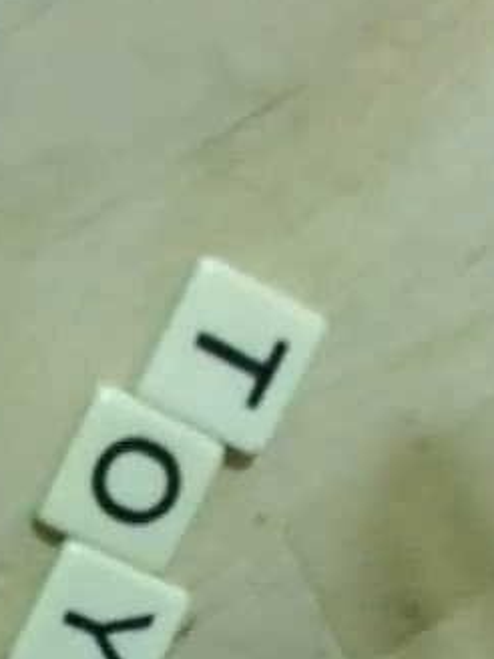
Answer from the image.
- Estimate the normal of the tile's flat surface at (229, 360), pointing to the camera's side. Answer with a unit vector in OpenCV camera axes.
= x=0.36, y=0.05, z=-0.93
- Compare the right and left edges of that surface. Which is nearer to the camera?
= left
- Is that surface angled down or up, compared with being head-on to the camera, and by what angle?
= down by 4°
